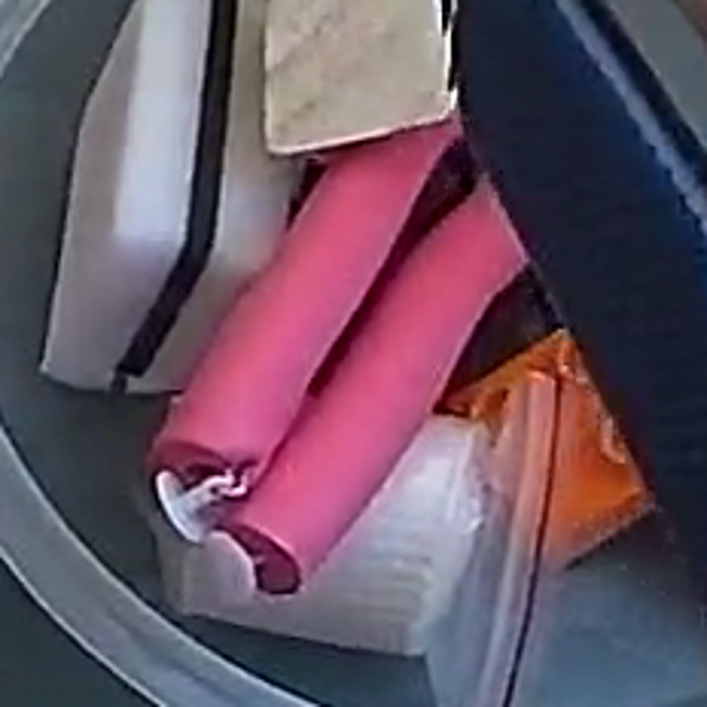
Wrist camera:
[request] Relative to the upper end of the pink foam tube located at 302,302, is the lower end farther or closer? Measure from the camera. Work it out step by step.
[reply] Ends: lower 179,493; upper 418,106
Axis, upper to lower (right, down, forward): [-0.37, 0.69, -0.62]
Result: Closer
